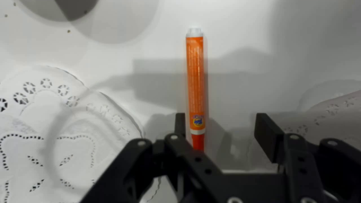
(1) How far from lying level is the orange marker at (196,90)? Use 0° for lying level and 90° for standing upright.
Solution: 2°.
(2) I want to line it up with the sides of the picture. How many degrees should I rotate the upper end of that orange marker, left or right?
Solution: Turn it right by 2°.
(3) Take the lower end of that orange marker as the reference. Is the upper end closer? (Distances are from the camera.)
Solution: Yep.
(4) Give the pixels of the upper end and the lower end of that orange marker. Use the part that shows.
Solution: (194,28) and (198,150)
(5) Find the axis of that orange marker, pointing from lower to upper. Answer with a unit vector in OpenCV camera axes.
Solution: x=-0.05, y=-0.95, z=-0.29
